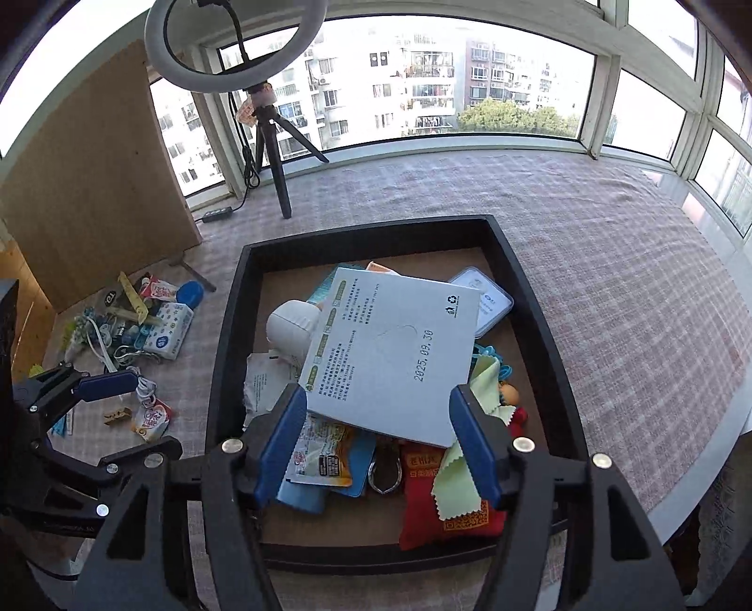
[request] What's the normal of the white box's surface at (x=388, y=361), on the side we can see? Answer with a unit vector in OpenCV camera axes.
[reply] [-0.18, -0.42, -0.89]
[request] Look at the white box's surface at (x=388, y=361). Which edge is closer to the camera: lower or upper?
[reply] the lower edge
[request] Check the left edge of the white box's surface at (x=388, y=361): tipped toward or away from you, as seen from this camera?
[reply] away from me
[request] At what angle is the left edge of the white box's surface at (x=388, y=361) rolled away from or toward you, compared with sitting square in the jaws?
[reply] away from me by 10°
